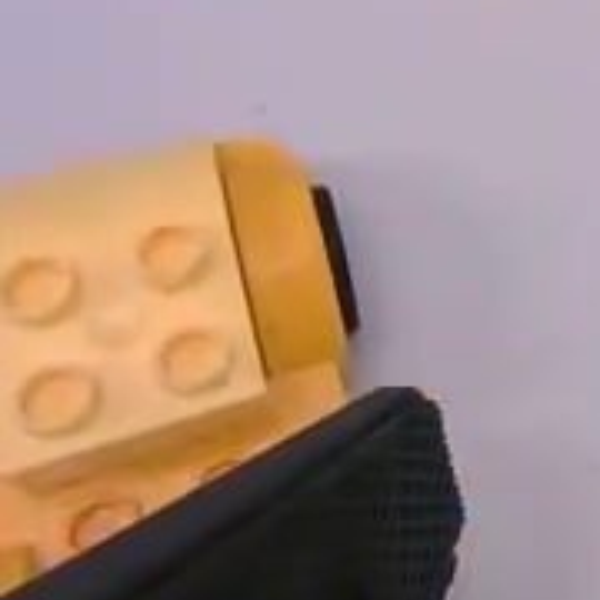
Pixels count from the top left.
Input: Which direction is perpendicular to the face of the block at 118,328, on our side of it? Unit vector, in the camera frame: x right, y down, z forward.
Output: x=-0.02, y=-0.29, z=-0.96
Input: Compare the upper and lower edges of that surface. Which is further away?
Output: Upper
